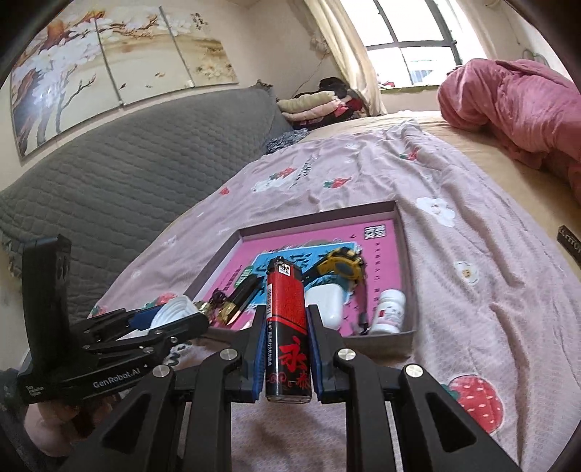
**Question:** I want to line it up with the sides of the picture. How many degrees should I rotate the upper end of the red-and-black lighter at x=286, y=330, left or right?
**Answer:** turn it right by 2 degrees

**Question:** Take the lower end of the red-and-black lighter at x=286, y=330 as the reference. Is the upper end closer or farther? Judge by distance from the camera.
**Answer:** farther

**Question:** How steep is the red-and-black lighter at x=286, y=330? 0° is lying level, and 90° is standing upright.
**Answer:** 12 degrees

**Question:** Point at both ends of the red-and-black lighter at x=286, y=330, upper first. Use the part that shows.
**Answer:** x=284, y=256 and x=288, y=403

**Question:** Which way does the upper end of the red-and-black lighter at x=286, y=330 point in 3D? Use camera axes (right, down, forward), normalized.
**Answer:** (-0.04, -0.70, 0.72)

